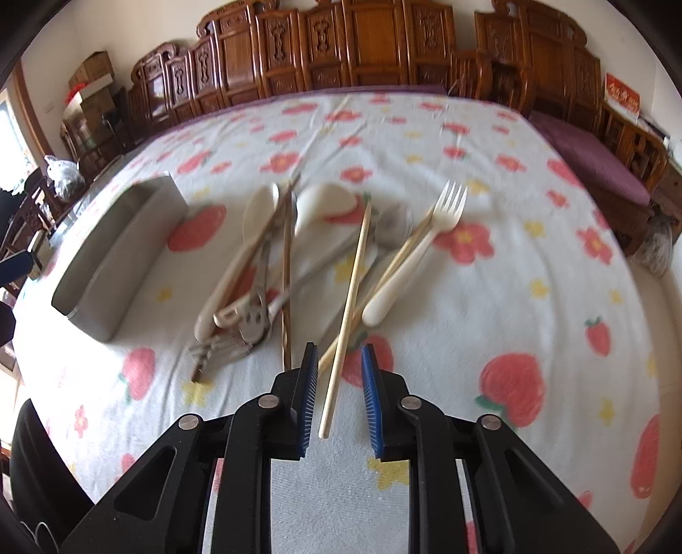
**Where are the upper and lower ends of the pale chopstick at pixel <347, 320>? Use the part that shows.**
<370, 200> and <322, 438>

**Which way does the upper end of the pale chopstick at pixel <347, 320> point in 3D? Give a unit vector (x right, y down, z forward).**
(0.19, -0.79, 0.58)

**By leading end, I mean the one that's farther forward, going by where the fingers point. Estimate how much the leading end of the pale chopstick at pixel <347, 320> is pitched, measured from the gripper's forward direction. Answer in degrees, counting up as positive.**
41

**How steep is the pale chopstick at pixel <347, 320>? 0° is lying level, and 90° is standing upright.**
1 degree.

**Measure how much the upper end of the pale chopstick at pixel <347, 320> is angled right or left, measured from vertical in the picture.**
Right by 11 degrees.

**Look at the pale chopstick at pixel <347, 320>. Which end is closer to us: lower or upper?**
The lower end.

